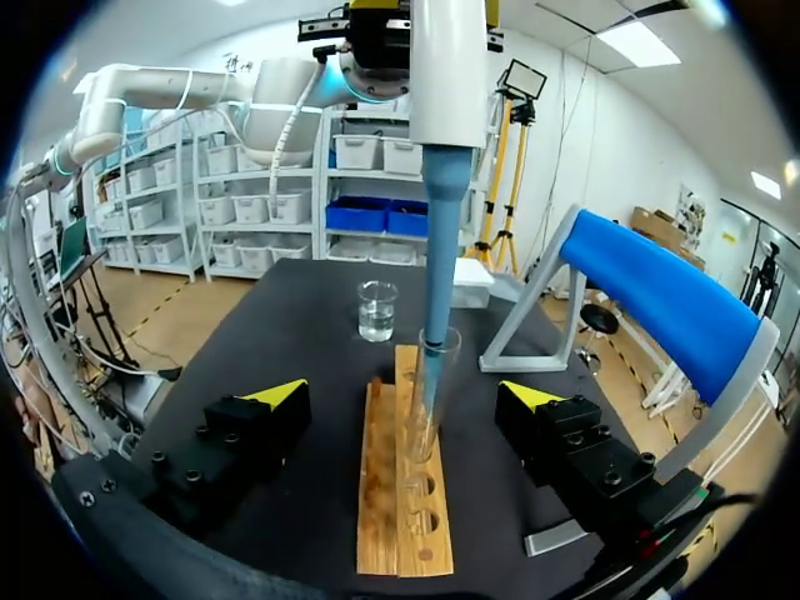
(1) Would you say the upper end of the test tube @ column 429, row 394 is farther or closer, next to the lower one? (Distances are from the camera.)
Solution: Closer
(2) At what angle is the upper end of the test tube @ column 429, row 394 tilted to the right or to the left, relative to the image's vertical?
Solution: To the right by 10°
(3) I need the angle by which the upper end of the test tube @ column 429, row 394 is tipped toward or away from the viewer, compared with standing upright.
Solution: 0°
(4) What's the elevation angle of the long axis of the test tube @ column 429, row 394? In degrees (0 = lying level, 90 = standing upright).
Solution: 88°
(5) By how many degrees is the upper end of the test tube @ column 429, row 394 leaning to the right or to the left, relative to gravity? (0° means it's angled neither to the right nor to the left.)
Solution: To the left by 2°
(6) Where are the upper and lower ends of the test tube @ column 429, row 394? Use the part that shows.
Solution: column 440, row 326 and column 415, row 461
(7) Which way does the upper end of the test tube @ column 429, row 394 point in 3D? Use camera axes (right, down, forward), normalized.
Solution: [0.04, -0.86, -0.51]
